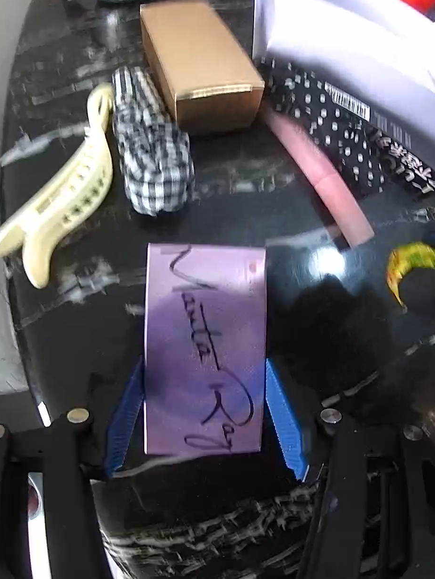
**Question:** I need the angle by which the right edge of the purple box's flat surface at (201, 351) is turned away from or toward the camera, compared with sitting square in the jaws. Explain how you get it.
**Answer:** Normal (right, down, forward): (0.13, -0.21, -0.97)
Line between the fingertips: (1.00, 0.01, 0.07)
Result: away from the camera by 4°

